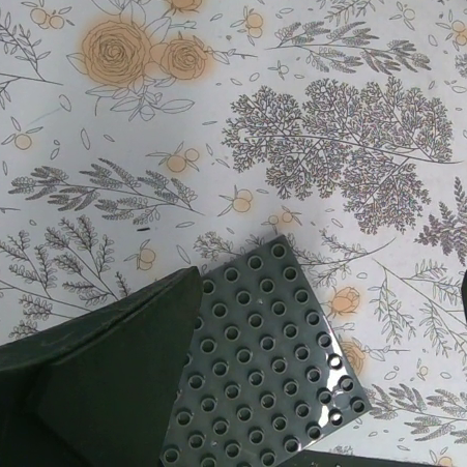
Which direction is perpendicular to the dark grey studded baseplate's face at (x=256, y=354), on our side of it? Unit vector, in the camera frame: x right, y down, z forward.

[-0.05, 0.00, -1.00]

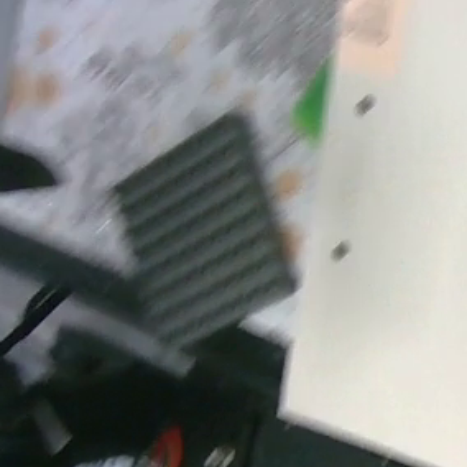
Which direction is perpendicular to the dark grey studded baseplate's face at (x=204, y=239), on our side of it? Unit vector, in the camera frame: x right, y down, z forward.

[-0.77, -0.04, -0.63]

